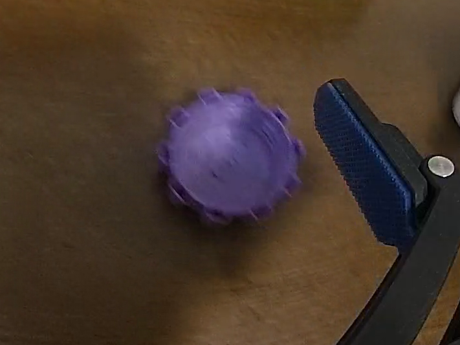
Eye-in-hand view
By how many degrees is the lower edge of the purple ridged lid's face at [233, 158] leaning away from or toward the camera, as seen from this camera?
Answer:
17° toward
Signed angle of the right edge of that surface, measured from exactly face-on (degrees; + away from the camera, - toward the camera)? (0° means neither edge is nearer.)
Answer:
16
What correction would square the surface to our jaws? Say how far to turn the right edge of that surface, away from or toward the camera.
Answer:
Turn it 3° toward the camera
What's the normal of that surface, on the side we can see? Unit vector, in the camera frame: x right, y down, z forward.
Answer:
[0.25, -0.25, -0.93]
